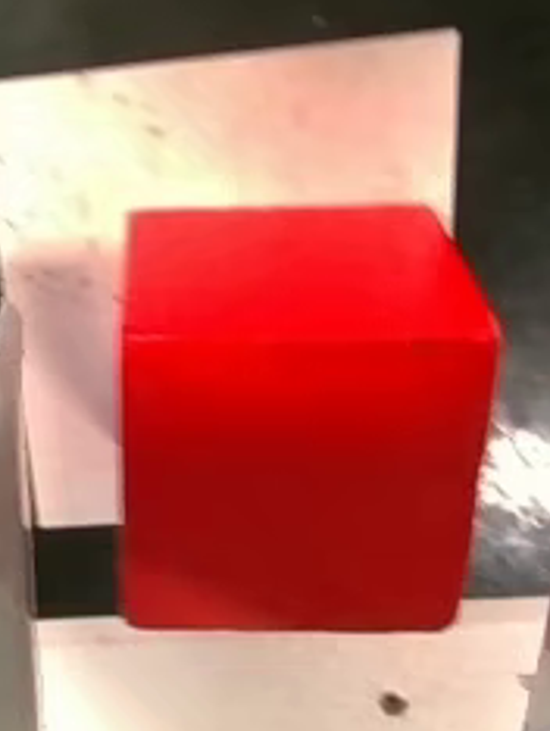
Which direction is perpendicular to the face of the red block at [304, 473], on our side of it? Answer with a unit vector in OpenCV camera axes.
[0.06, 0.37, -0.93]
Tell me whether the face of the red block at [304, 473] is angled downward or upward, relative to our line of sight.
Downward
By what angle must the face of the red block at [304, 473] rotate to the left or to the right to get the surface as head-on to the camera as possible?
Turn it 5 degrees to the left
